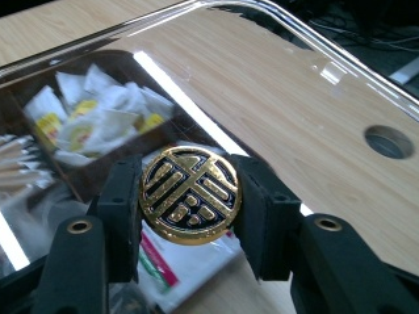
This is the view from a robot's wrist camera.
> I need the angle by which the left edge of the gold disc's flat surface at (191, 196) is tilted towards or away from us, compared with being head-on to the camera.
3 degrees towards
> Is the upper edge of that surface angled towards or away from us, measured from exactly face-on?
Away
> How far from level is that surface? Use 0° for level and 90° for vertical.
8 degrees
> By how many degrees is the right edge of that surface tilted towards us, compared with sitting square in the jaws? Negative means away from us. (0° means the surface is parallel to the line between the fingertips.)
3
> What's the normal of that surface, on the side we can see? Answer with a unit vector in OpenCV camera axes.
(0.09, -0.50, -0.86)
